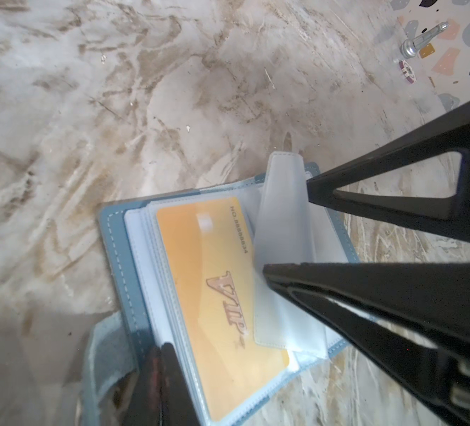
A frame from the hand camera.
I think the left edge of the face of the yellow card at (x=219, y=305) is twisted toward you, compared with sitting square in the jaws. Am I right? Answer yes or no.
yes
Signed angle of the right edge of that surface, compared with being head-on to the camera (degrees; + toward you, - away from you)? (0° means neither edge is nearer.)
-36
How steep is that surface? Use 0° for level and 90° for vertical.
2 deg
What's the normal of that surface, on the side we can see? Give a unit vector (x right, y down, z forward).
[0.64, -0.29, -0.71]
